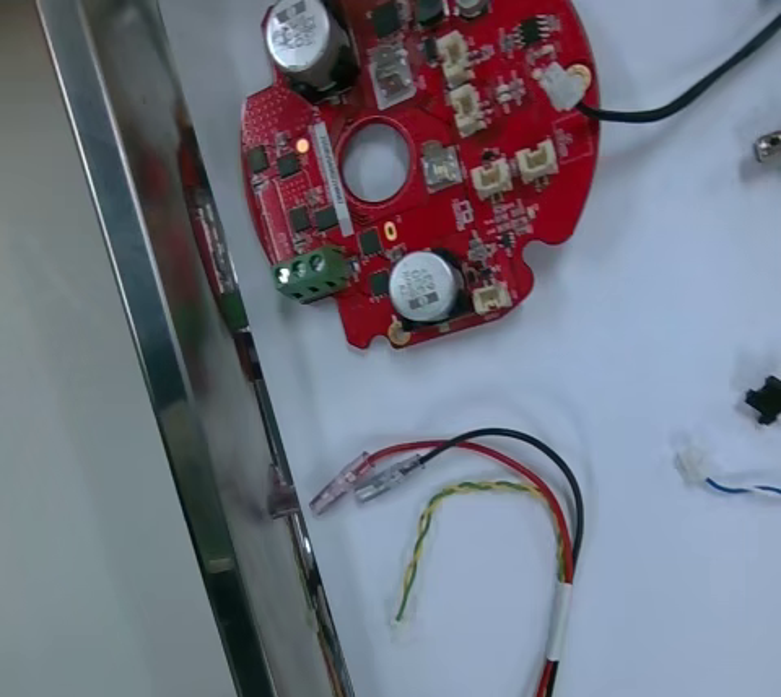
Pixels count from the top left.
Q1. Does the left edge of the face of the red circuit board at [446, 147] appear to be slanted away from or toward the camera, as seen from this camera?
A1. Away

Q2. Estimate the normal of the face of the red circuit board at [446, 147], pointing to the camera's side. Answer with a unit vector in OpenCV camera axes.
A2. [-0.28, 0.03, -0.96]

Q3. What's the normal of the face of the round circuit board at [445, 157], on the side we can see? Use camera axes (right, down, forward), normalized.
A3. [-0.28, 0.03, -0.96]

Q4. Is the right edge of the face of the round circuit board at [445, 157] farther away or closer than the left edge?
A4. Closer

